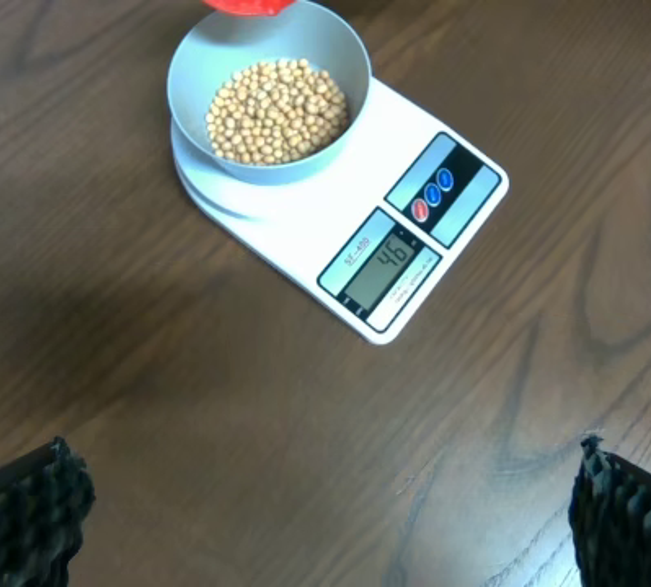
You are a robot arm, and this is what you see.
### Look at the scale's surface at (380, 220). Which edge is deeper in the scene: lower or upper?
upper

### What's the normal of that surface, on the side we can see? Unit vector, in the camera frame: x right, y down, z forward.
x=0.06, y=-0.21, z=-0.98

